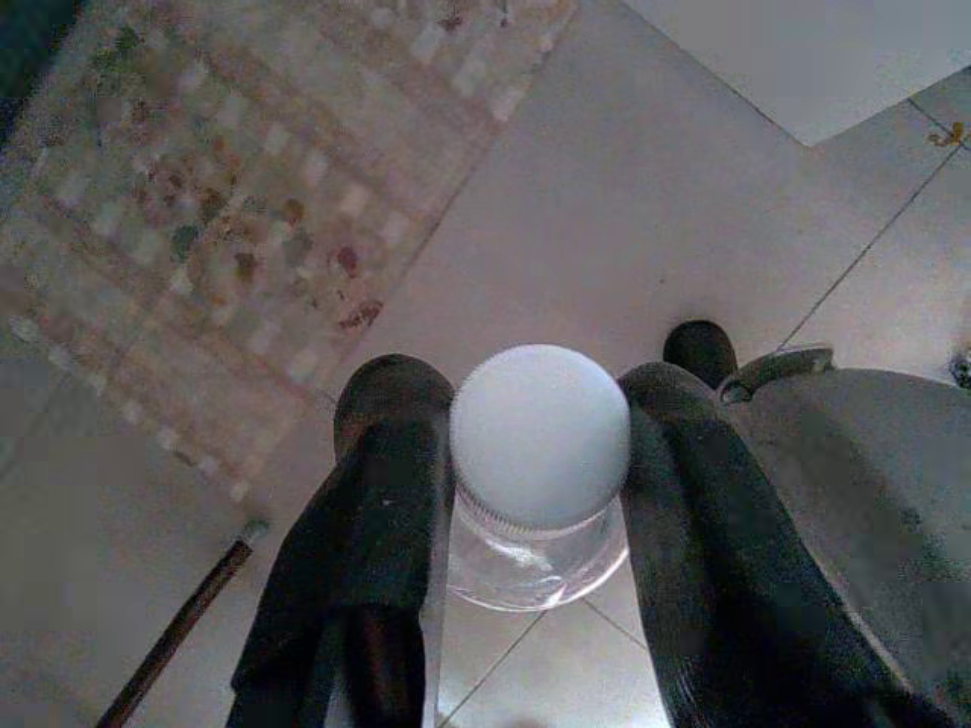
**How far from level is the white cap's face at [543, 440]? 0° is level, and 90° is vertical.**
27 degrees

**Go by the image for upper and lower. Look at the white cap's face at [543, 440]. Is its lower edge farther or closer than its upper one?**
Closer

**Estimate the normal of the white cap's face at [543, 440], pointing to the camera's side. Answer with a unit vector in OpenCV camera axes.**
x=0.01, y=-0.31, z=-0.95

